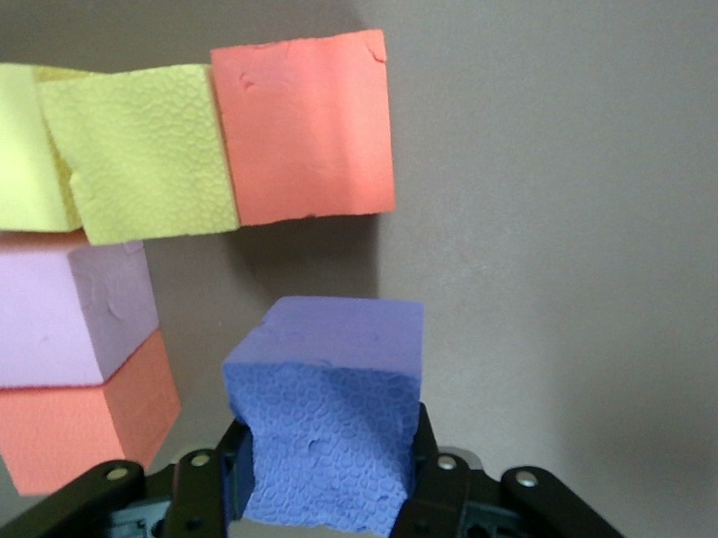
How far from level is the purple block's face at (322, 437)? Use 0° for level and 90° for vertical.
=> 7°
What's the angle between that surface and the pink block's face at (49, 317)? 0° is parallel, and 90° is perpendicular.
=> 8°
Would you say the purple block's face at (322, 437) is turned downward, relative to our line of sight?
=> yes
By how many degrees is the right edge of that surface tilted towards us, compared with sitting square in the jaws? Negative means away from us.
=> 6
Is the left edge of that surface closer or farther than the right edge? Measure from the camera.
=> farther
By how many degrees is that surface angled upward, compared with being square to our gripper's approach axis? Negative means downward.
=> -12
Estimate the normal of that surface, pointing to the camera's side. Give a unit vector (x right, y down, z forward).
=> (-0.12, 0.29, -0.95)
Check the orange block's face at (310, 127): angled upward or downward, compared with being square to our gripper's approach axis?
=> down
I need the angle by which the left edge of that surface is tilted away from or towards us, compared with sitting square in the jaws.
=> away by 2°
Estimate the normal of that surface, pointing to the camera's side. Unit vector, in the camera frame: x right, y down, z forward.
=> (-0.04, 0.35, -0.94)
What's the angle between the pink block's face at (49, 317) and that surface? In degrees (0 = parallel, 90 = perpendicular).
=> 3°
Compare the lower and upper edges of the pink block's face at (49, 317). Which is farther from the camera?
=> lower
